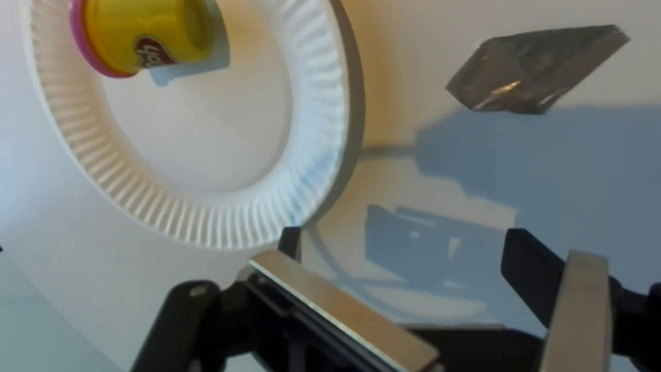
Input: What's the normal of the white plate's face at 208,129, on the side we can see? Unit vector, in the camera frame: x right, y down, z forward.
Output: [-0.31, 0.41, -0.86]
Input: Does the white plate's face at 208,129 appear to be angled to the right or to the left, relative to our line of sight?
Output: To the left
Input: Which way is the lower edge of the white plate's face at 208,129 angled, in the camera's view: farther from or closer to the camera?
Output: Farther from the camera
